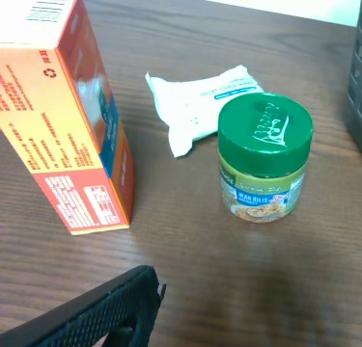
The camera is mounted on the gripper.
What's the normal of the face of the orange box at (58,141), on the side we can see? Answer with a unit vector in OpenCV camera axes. [0.04, 0.74, -0.68]
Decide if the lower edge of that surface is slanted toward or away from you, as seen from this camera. Away
